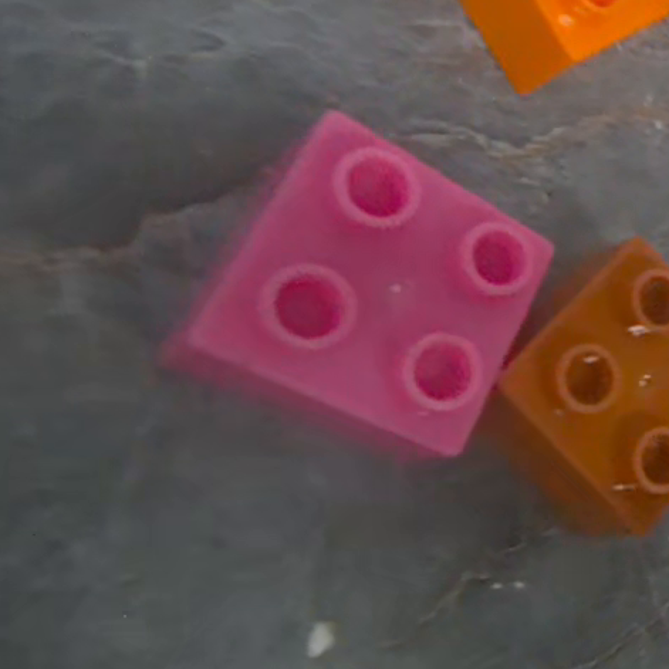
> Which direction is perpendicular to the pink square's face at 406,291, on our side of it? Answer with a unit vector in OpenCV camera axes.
x=0.28, y=-0.12, z=-0.95
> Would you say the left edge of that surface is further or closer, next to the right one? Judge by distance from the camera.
closer
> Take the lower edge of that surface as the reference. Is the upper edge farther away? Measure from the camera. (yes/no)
yes
